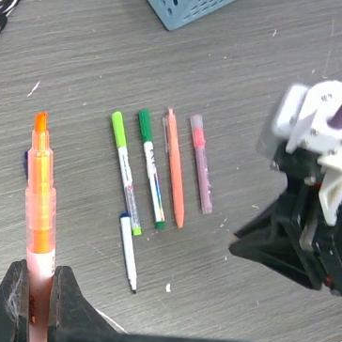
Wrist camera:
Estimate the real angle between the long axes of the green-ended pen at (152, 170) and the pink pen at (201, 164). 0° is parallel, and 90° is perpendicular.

4°

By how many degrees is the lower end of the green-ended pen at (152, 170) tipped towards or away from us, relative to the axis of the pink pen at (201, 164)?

Away by 3°

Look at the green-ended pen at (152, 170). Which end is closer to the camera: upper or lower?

Lower

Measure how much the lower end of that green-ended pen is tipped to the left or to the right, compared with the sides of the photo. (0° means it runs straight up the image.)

Right by 9°

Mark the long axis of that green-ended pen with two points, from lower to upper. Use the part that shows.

(161, 228) and (142, 110)

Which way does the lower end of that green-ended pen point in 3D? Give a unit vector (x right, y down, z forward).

x=0.17, y=0.95, z=-0.27

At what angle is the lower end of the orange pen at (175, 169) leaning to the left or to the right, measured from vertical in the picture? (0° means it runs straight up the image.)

Right by 6°

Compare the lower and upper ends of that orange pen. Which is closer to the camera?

Lower

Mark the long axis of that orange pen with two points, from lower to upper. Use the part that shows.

(181, 227) and (169, 108)

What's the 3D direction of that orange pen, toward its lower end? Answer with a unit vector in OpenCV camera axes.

x=0.11, y=0.94, z=-0.31

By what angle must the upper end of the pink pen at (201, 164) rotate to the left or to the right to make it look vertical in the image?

Turn it right by 7°

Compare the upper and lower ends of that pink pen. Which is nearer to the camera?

Lower

